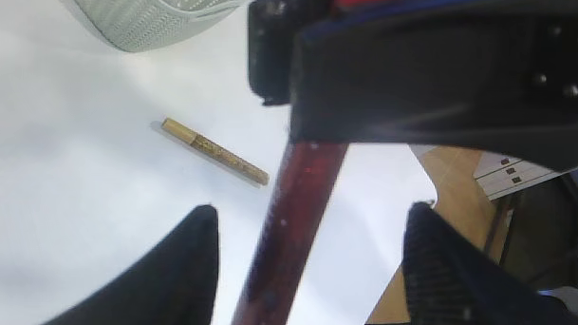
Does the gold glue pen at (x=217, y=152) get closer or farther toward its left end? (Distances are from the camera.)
Closer
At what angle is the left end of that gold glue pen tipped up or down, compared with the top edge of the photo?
30 degrees up
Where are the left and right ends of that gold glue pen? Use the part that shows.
(x=163, y=121) and (x=268, y=182)
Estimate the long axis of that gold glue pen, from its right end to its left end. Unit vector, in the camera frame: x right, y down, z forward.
x=-0.74, y=-0.45, z=-0.50
